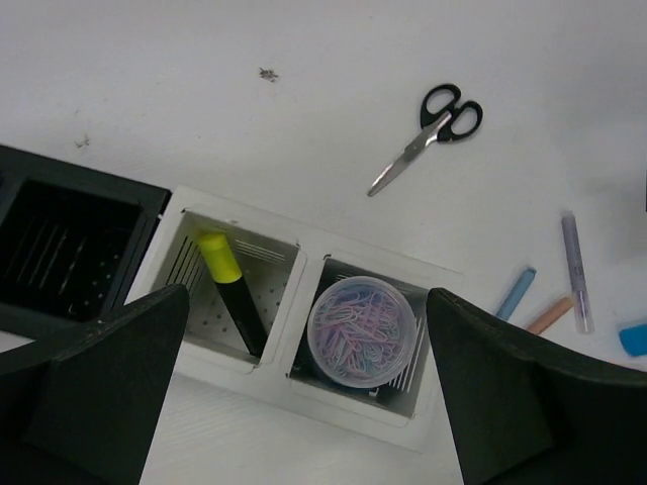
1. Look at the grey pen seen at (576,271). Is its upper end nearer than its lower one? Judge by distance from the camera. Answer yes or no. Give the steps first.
Ends: upper (567,211); lower (586,333)
Axis, lower to upper (right, down, forward): x=0.00, y=-0.96, z=0.27
Result: No.
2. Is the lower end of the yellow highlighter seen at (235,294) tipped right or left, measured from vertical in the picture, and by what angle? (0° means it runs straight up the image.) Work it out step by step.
Ends: lower (263,355); upper (208,233)
Result: Right by 24 degrees.
